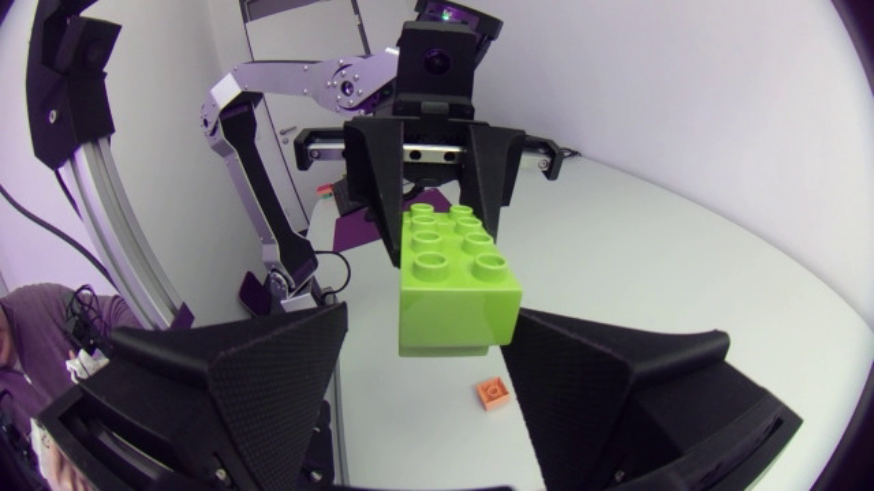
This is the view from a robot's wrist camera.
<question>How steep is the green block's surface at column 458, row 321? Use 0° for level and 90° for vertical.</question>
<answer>84 degrees</answer>
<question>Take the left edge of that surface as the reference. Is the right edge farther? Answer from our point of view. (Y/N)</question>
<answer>Y</answer>
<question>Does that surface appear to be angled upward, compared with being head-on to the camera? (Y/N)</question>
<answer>N</answer>
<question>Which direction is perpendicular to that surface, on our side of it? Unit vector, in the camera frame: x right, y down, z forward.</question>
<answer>(0.07, 0.40, -0.91)</answer>
